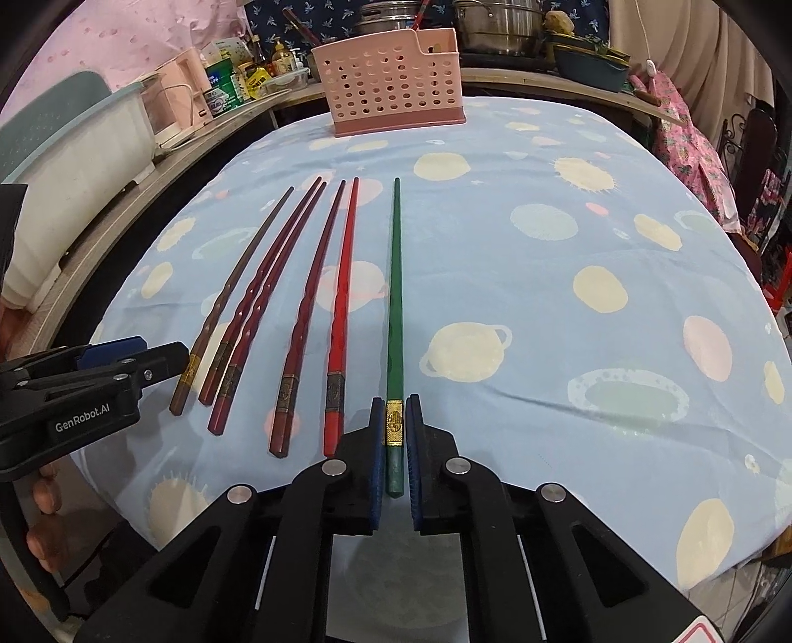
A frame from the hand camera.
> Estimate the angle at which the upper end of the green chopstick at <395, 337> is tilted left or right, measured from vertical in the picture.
right by 1°
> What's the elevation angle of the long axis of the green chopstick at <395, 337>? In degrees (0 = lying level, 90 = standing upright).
2°
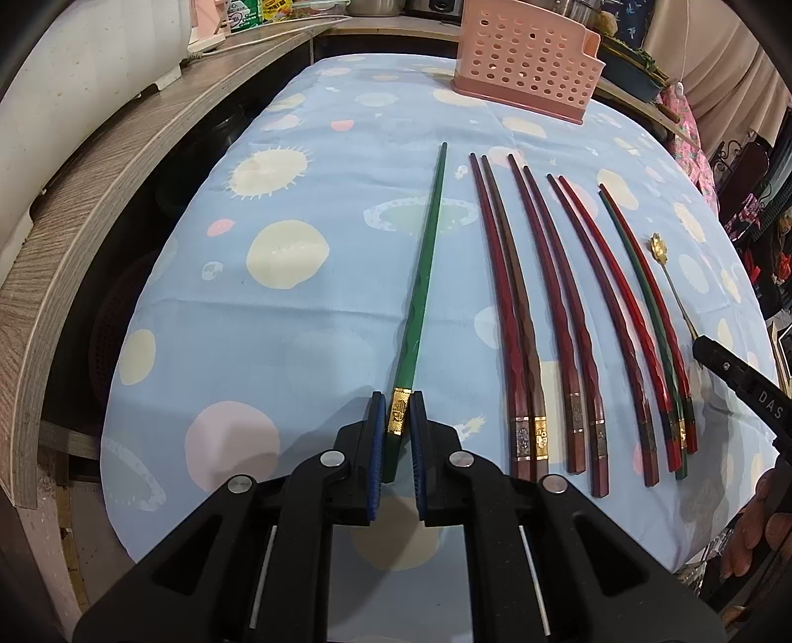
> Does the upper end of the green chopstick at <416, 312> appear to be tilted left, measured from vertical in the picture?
no
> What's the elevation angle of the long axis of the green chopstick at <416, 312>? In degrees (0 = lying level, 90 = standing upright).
0°
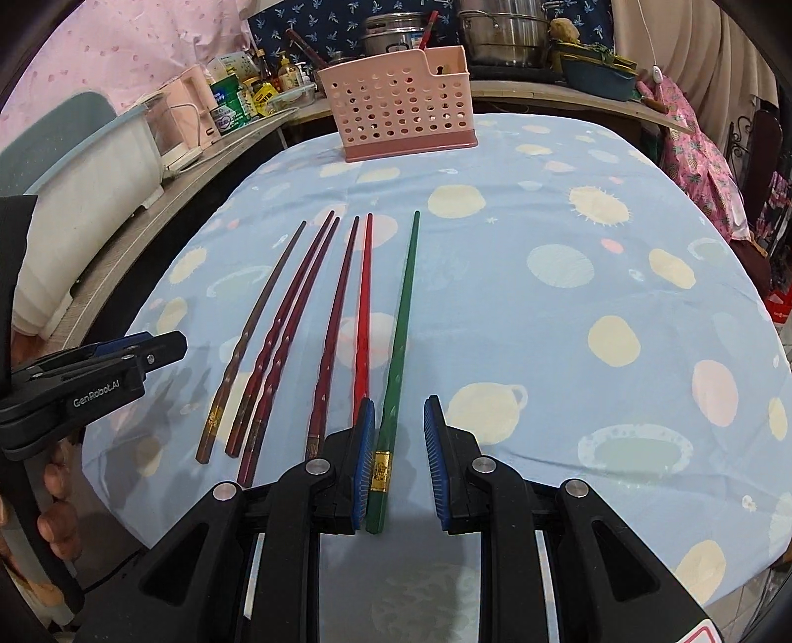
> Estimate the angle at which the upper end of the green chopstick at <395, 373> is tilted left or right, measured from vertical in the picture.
right by 8°
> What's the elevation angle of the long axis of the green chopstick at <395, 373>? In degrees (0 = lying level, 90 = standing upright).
1°
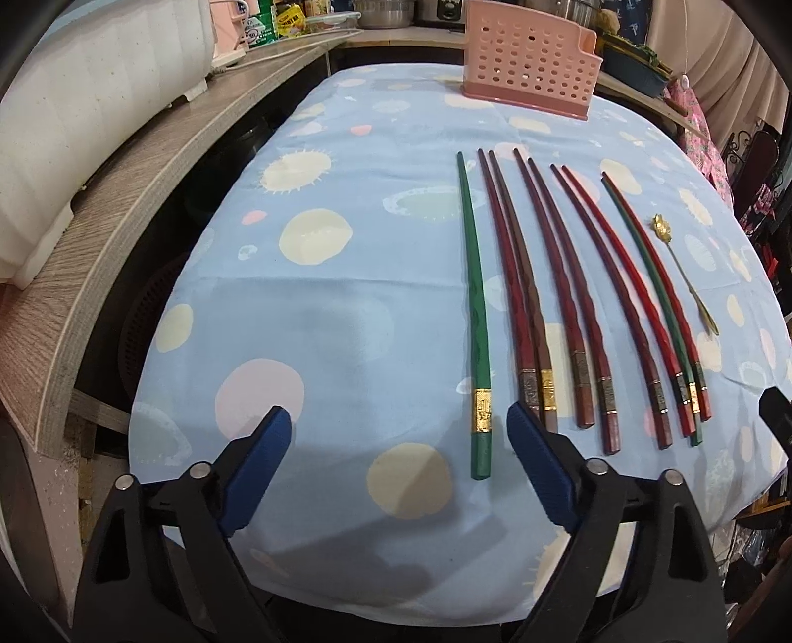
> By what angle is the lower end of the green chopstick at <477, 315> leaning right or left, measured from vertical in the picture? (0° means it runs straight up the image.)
right by 4°
